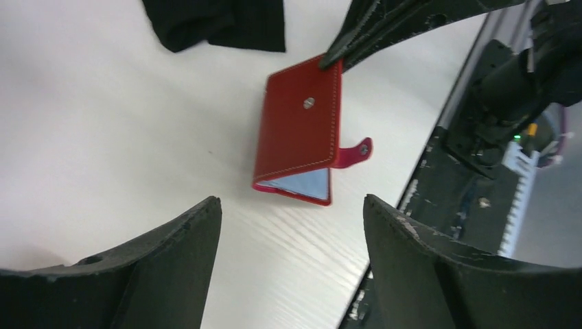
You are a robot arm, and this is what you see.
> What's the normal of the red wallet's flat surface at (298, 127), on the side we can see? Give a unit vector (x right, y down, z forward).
(-0.67, -0.39, -0.63)
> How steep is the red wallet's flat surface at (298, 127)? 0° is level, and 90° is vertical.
57°
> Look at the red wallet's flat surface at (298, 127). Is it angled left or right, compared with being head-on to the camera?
Left
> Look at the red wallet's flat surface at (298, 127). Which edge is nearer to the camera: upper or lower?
The lower edge
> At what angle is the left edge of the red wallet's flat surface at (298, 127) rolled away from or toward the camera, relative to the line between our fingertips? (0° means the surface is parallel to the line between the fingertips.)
41° away from the camera
